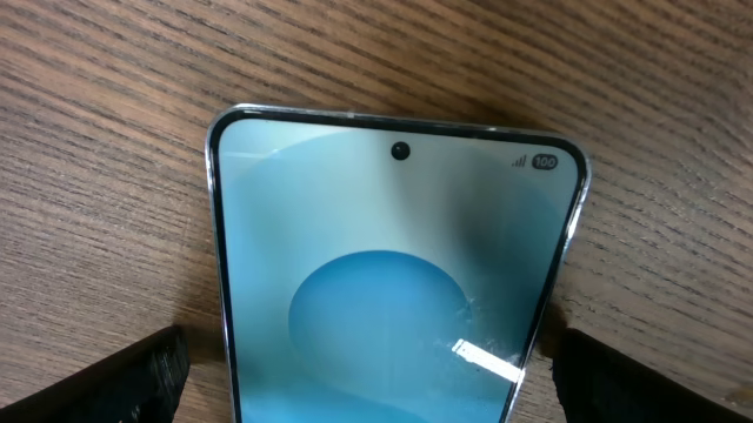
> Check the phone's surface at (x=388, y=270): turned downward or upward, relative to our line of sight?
Downward.
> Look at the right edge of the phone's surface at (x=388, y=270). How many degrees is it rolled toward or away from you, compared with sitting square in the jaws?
Away from me by 1 deg.
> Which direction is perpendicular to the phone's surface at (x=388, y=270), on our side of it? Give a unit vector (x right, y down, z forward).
(0.01, 0.40, -0.92)
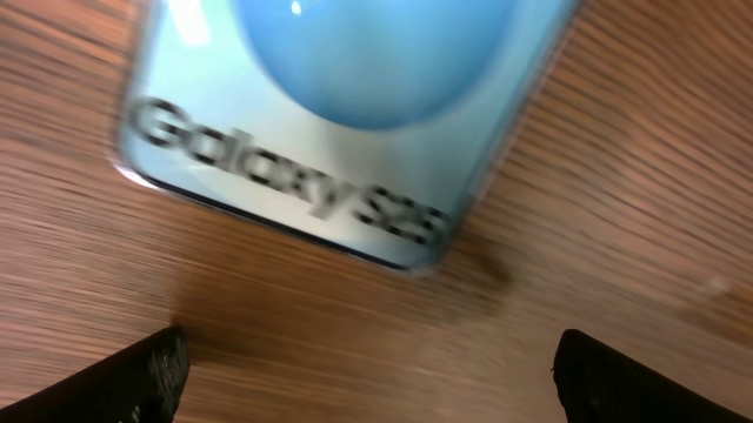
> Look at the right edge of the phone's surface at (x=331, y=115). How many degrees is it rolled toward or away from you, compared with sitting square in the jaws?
Away from me by 8 deg.
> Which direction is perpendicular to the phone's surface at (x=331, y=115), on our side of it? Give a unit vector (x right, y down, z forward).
(0.13, 0.37, -0.92)
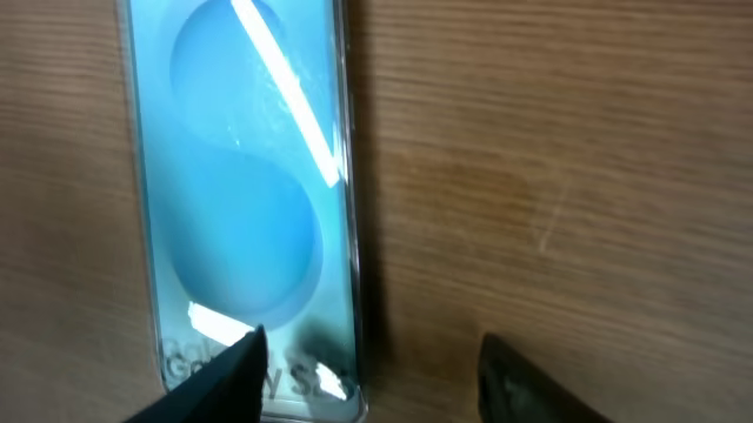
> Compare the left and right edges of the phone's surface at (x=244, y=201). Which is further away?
The left edge.
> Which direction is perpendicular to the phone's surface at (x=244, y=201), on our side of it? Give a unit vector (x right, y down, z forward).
(-0.28, 0.07, -0.96)
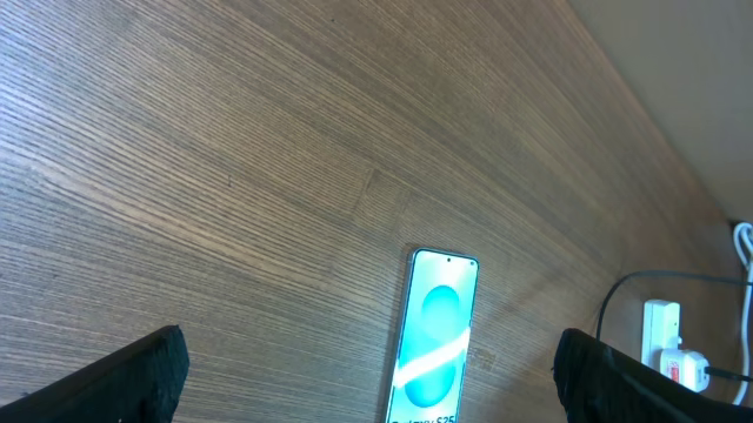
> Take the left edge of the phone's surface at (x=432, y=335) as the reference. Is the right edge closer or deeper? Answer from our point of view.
Deeper.
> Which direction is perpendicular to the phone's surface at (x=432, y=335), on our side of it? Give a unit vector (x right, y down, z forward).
(0.51, -0.01, -0.86)
